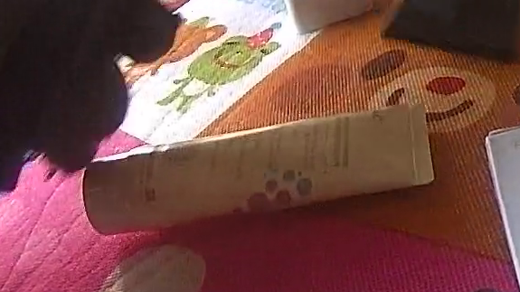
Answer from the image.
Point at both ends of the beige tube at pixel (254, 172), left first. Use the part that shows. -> (84, 203) and (429, 144)
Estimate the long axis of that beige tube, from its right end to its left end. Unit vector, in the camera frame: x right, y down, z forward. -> [-0.96, 0.15, 0.25]
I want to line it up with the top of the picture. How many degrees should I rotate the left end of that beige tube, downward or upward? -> turn it 10 degrees upward
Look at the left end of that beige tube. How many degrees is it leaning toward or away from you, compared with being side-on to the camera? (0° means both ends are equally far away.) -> 16 degrees away from me
